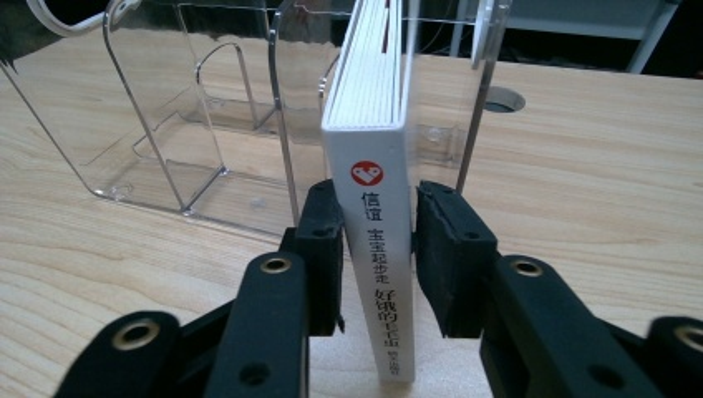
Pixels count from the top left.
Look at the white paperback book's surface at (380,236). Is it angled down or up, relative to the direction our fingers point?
Down.
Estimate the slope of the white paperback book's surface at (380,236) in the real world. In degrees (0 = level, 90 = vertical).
82°.
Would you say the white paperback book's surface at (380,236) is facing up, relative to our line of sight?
No.
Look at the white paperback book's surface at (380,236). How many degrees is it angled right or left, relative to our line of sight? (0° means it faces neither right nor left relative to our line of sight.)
2° left.
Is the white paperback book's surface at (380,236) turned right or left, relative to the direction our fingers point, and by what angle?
6° left.
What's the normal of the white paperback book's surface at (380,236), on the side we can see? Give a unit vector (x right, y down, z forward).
x=-0.09, y=0.59, z=-0.80
